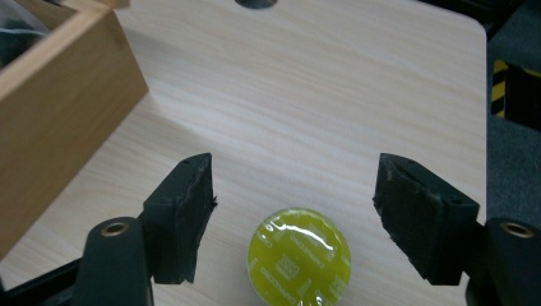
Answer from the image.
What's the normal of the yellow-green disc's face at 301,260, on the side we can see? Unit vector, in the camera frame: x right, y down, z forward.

x=0.08, y=-0.49, z=-0.87

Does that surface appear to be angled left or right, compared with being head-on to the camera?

right

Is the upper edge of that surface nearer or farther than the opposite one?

farther

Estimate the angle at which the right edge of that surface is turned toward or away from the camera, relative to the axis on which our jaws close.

4 degrees away

